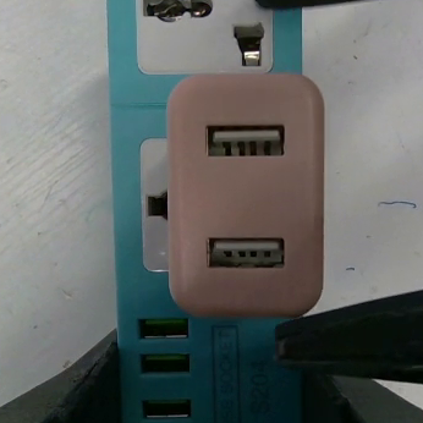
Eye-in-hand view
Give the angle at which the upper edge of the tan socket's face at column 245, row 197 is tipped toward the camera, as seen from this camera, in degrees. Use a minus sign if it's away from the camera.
-3
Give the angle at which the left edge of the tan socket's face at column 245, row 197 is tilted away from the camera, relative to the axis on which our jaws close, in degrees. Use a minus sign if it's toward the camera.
2
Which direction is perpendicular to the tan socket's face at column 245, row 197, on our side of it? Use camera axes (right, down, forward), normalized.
(-0.08, -0.02, -1.00)
